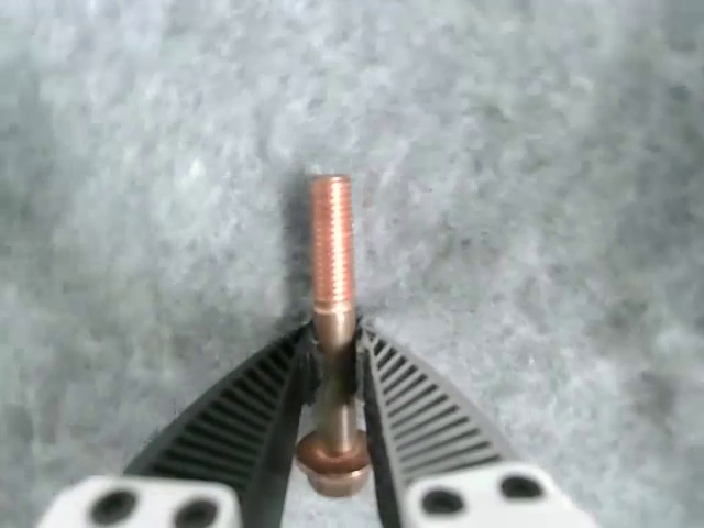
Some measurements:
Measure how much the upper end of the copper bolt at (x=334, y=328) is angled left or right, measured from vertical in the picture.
1 degree left
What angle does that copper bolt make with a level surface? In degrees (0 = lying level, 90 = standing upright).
2 degrees
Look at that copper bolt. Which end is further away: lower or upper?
lower
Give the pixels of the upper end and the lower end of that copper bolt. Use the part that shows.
(x=333, y=175) and (x=336, y=495)
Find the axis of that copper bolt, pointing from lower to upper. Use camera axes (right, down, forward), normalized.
(0.00, -0.98, -0.21)
